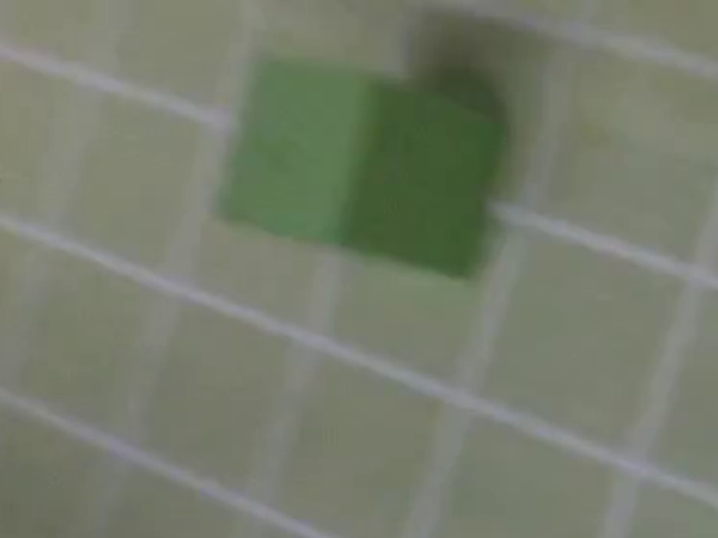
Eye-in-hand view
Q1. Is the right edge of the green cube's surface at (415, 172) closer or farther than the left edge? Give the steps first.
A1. Normal (right, down, forward): (0.61, 0.23, -0.75)
Result: farther

